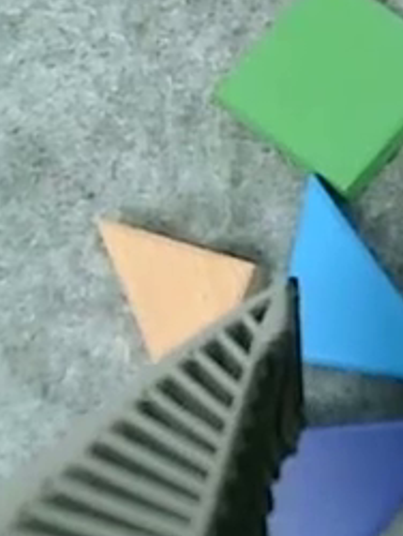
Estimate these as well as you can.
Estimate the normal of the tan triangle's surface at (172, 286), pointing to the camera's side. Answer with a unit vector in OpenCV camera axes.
x=-0.36, y=-0.11, z=-0.93

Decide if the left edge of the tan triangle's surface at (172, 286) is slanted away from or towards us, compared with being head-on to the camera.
Away from us

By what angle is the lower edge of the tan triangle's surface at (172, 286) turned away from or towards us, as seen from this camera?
Towards us by 6°

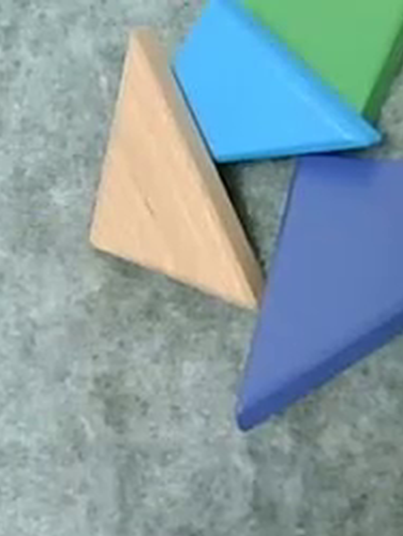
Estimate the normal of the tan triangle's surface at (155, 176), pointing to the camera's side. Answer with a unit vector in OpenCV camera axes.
x=-0.35, y=-0.35, z=-0.87

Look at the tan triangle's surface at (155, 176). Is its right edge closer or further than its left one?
Closer

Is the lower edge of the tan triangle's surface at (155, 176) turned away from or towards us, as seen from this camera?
Towards us

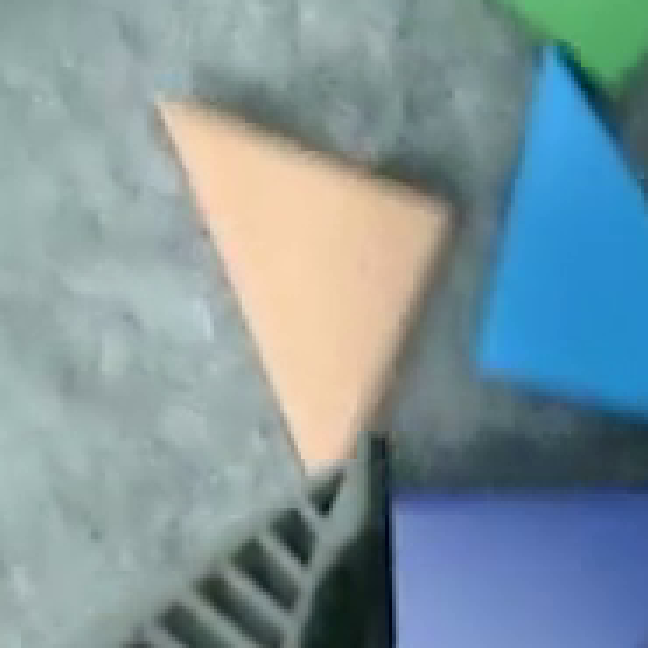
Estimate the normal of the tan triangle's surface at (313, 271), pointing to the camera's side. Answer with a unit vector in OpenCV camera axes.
x=-0.33, y=0.06, z=-0.94

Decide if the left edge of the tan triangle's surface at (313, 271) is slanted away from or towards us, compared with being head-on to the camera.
Away from us

